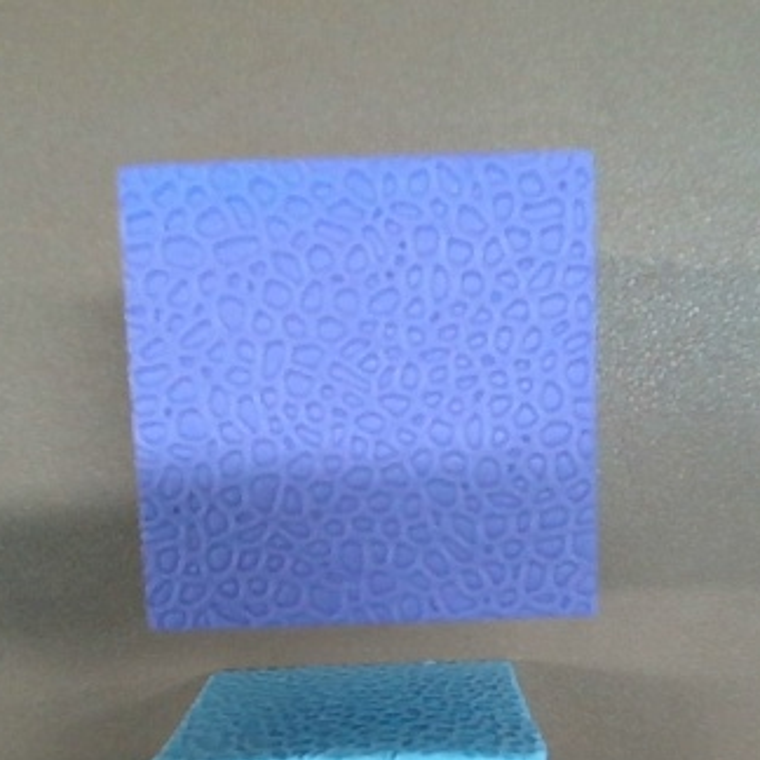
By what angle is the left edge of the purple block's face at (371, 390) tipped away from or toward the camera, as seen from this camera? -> 2° away
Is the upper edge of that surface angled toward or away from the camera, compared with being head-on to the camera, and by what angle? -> 5° away
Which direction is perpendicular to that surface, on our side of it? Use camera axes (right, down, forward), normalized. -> [-0.03, -0.09, -1.00]
